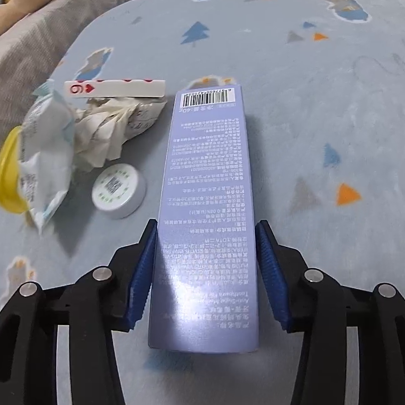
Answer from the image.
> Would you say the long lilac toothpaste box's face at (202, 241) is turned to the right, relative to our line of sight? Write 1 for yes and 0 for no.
0
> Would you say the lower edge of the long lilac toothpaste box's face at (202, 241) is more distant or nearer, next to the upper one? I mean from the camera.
nearer
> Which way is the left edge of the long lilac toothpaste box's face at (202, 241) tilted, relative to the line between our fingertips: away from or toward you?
away
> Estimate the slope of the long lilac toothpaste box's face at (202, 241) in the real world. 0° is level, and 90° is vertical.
6 degrees
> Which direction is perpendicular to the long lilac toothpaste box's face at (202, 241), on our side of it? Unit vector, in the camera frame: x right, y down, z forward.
(-0.18, -0.46, -0.87)
